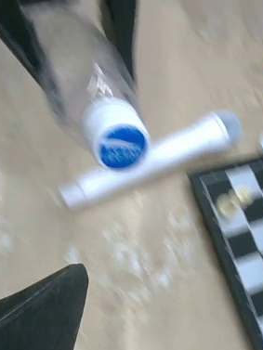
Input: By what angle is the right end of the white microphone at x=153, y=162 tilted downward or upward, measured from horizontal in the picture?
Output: 26° upward
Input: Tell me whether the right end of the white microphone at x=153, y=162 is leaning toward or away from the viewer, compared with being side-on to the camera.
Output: away from the viewer
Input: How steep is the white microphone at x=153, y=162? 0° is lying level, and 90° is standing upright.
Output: 6°
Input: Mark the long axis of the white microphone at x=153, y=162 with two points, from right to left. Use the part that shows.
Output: x=239, y=121 and x=66, y=204
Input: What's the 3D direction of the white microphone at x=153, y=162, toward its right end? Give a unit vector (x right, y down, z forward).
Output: (0.87, -0.43, 0.24)
